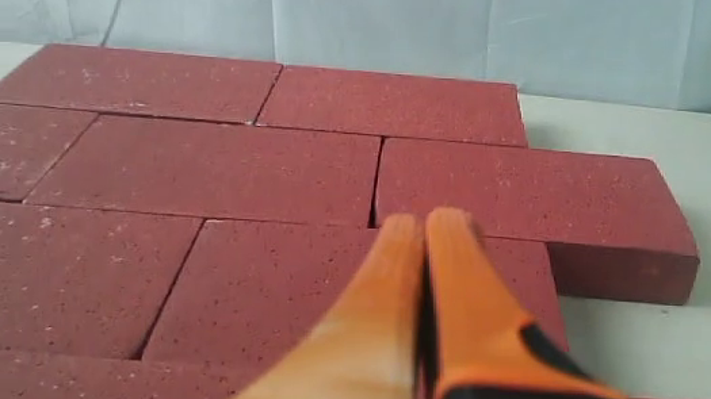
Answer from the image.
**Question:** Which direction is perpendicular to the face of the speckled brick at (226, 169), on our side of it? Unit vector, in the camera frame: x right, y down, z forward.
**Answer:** x=0.02, y=-0.79, z=-0.62

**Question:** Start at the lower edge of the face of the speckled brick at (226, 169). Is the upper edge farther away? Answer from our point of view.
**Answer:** Yep

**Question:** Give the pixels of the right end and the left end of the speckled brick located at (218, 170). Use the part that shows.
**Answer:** (377, 182) and (34, 157)

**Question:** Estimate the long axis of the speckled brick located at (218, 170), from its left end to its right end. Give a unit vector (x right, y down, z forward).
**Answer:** x=0.99, y=0.08, z=-0.06

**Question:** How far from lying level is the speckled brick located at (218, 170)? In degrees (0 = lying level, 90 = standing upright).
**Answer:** 0°

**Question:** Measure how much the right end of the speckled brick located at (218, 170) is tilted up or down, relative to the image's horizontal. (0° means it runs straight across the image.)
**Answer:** Down by 4°

